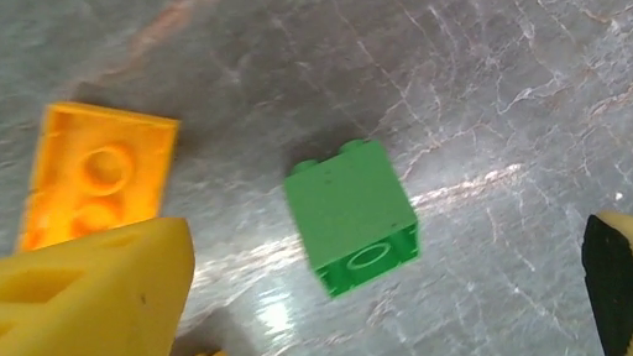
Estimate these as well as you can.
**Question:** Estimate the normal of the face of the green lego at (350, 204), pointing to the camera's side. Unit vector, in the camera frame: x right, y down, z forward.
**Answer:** x=-0.19, y=-0.41, z=-0.89

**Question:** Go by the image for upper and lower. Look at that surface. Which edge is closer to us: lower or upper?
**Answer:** Lower.

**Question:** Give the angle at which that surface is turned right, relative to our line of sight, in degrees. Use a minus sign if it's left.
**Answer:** -8

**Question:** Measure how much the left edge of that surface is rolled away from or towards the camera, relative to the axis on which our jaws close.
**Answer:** Away by 3 deg.

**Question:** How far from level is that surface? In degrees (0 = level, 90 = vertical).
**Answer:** 44 deg.

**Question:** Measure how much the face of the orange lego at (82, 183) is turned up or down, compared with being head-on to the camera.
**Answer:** Down by 16 deg.

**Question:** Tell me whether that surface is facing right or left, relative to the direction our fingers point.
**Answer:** Right.

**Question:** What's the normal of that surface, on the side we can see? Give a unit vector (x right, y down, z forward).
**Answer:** x=0.09, y=0.27, z=-0.96

